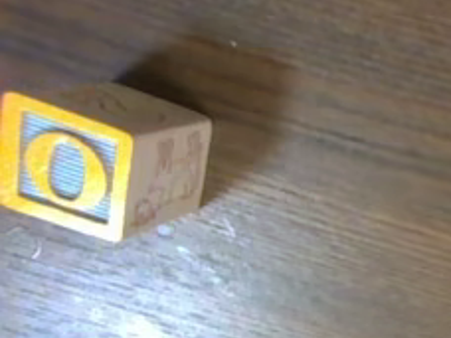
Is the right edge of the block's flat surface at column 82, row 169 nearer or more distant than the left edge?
Nearer.

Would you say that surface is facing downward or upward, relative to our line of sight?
Down.

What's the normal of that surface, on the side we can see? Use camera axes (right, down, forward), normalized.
[-0.52, 0.22, -0.82]

